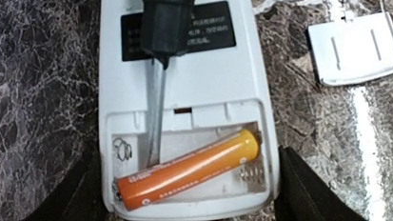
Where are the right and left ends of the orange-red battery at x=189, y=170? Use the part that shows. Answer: x=256, y=138 and x=120, y=198
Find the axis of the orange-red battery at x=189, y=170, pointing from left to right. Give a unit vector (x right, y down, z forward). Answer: x=0.90, y=-0.42, z=0.10
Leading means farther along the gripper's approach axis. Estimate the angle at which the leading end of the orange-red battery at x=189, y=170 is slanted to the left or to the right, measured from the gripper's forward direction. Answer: 70° right
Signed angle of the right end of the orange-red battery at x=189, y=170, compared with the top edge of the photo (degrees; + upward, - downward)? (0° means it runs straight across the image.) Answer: 24
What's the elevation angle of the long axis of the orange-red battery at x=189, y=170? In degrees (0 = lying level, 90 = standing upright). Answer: 9°
